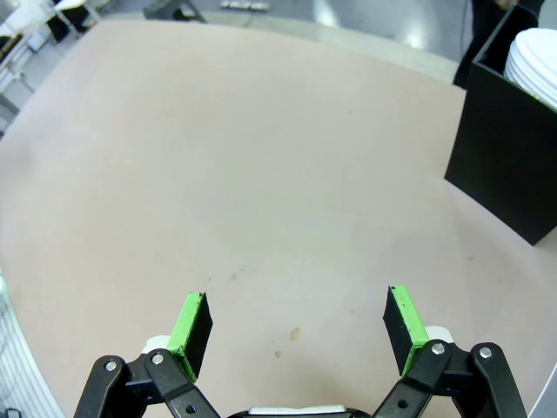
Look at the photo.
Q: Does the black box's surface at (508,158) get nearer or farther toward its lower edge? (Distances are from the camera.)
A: farther
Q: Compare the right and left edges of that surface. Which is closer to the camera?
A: right
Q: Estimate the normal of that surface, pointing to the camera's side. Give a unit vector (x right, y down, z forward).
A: x=-0.68, y=0.73, z=-0.13
